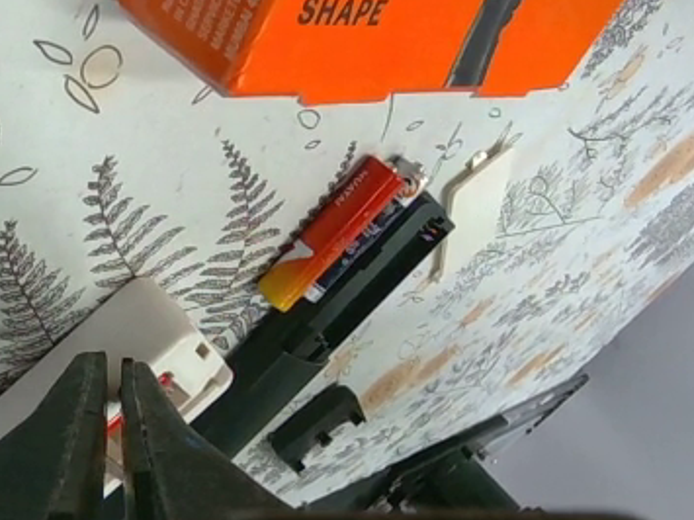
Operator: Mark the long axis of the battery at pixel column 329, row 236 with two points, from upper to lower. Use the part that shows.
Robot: column 392, row 168 and column 268, row 301
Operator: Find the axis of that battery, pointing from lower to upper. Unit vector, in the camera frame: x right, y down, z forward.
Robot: x=0.67, y=-0.73, z=-0.09
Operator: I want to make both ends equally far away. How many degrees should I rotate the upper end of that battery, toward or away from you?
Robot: Turn it away from me by 5 deg.
